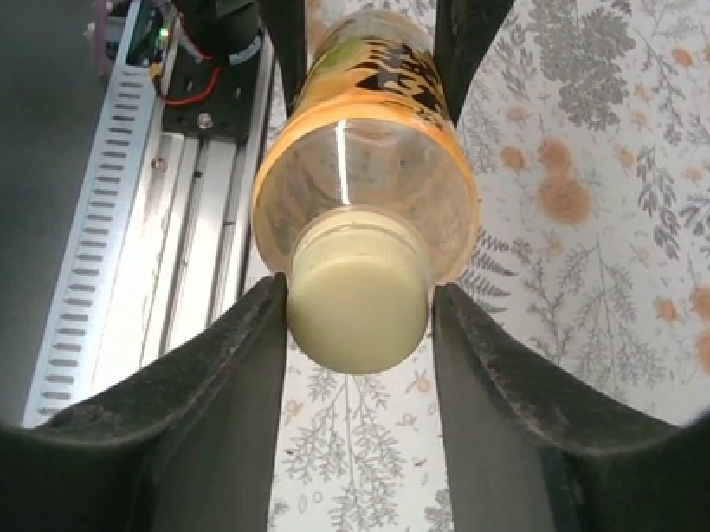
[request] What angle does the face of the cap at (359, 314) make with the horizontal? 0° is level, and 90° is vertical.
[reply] 44 deg
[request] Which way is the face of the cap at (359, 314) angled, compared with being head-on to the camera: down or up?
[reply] Down
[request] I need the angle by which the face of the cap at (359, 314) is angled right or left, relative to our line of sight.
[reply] Right by 1 deg
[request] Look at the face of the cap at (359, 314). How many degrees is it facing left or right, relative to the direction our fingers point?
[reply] Right by 2 deg
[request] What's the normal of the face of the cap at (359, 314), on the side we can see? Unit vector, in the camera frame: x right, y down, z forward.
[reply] x=0.01, y=0.42, z=-0.91
